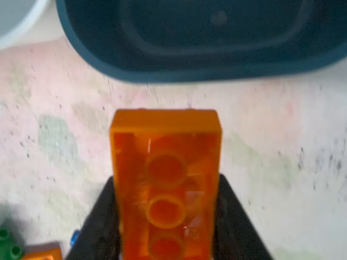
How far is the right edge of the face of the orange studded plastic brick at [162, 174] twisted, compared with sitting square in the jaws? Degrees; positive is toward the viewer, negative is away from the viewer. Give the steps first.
Normal (right, down, forward): (0.11, 0.54, -0.83)
Line between the fingertips: (1.00, -0.01, 0.05)
Result: -4
